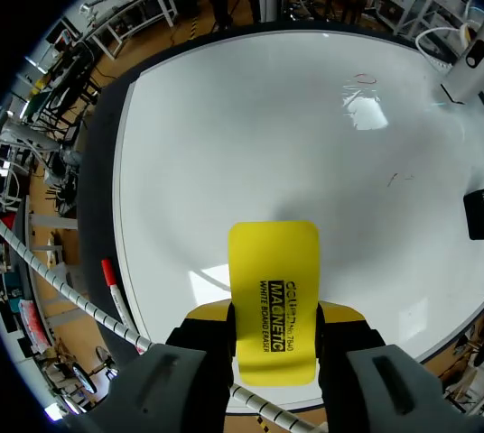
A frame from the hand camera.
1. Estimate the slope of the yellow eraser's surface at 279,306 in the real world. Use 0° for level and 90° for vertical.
3°
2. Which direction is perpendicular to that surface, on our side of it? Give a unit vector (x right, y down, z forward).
(-0.16, -0.15, -0.98)
